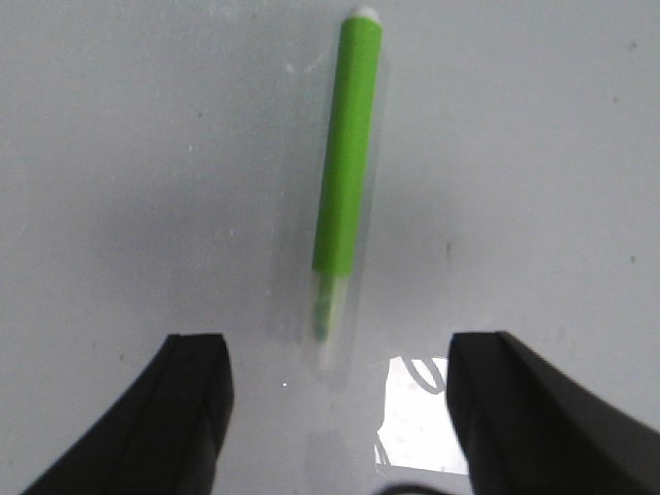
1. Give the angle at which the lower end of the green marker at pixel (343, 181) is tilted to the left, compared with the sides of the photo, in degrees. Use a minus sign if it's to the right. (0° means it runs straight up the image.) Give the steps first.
Ends: lower (323, 342); upper (364, 7)
Result: 7
